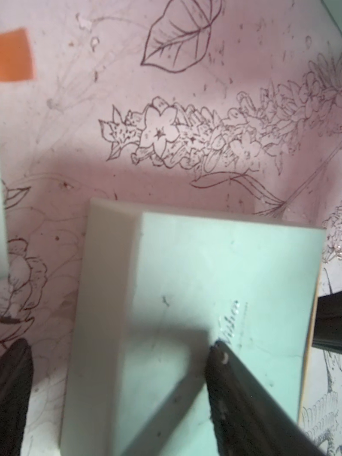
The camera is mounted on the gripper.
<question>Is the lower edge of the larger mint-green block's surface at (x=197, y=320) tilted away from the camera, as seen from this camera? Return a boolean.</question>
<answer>True</answer>
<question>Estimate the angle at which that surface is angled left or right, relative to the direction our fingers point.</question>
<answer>Right by 29°</answer>
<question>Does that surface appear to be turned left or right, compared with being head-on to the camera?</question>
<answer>Right</answer>
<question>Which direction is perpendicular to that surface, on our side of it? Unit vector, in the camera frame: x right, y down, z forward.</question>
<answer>[0.61, 0.19, -0.77]</answer>
